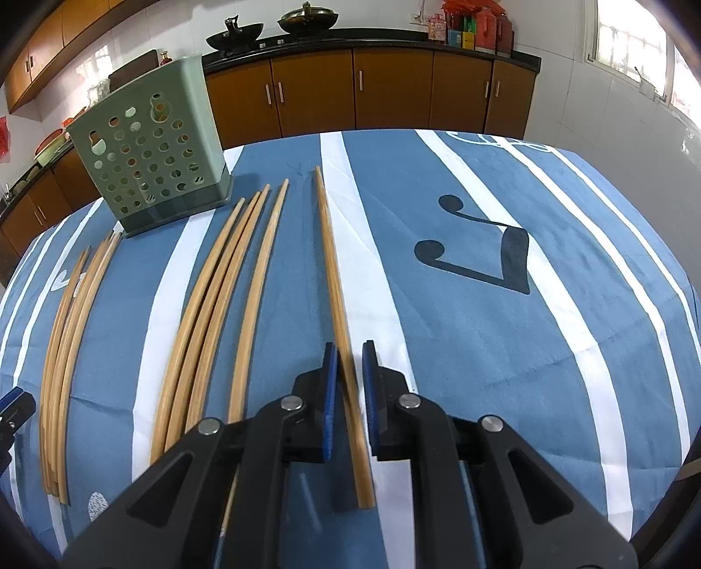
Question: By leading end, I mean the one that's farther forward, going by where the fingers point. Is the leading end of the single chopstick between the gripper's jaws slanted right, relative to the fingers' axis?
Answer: No

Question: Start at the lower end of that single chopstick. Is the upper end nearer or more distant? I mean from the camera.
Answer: More distant

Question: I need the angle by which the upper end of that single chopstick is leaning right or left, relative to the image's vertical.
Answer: Left by 8°

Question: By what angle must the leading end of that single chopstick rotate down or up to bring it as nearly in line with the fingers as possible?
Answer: Turn it down by 37°

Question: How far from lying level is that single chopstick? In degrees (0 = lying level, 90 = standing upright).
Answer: 0°

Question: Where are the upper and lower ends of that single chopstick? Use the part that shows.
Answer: (318, 166) and (369, 508)

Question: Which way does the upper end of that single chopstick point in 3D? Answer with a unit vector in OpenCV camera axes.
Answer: x=-0.14, y=-0.78, z=0.61

